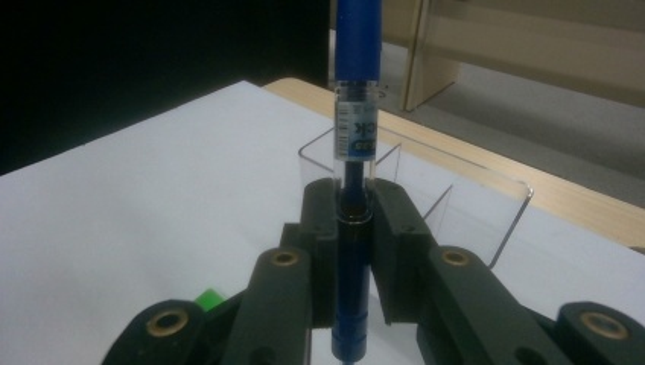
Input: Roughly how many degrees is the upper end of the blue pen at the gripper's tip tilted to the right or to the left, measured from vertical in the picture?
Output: Right by 1 degree.
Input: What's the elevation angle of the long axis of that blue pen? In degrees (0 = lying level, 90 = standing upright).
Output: 62 degrees.
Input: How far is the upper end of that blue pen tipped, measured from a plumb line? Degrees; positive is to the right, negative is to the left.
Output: -4
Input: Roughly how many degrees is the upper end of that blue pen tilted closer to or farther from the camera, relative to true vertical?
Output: Farther by 28 degrees.
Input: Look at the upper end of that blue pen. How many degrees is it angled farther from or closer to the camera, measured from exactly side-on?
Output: Closer by 15 degrees.
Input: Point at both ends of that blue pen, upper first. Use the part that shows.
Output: column 357, row 0 and column 353, row 363
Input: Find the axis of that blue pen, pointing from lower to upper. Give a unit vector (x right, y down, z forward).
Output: [-0.01, -0.98, -0.21]
